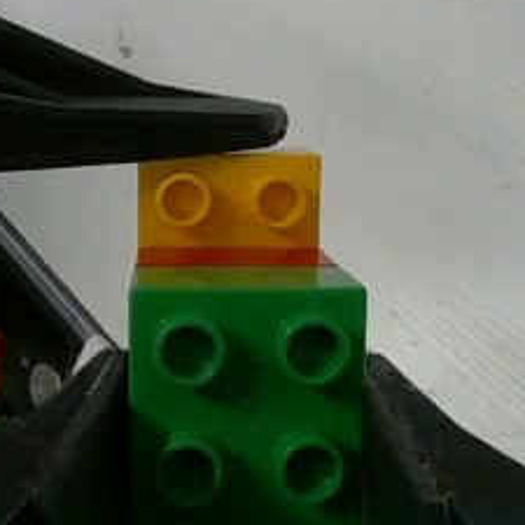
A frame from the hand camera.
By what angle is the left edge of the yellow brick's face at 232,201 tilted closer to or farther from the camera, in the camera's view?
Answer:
2 deg closer
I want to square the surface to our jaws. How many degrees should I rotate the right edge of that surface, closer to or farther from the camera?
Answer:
turn it 3 deg closer to the camera
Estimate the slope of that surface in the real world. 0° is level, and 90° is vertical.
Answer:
45 deg
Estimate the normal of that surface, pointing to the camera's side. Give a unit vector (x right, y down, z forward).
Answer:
x=0.06, y=0.01, z=-1.00
